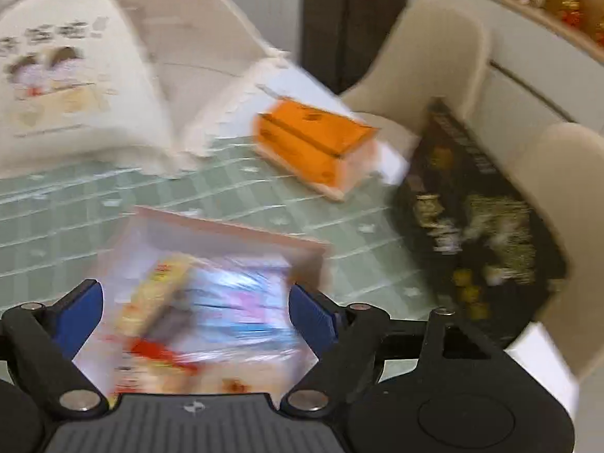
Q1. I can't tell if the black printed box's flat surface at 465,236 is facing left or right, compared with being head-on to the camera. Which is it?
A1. Left.

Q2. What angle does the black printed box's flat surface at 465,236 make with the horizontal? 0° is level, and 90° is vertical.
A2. 77°.

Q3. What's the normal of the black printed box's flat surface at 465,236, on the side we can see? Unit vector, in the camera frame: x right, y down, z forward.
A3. (-0.90, -0.02, -0.44)

